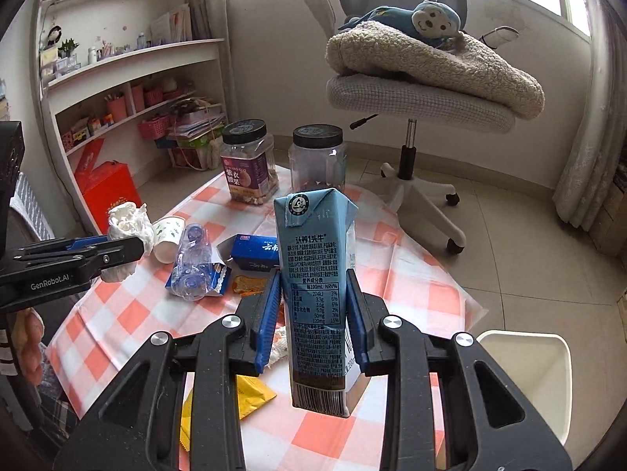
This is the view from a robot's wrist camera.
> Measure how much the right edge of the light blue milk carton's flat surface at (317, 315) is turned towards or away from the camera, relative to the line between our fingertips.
towards the camera by 17 degrees
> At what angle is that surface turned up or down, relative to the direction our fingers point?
up by 25 degrees
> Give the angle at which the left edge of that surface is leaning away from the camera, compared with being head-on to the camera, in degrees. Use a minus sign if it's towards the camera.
16
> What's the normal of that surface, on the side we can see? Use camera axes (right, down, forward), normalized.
(-0.29, -0.10, -0.95)
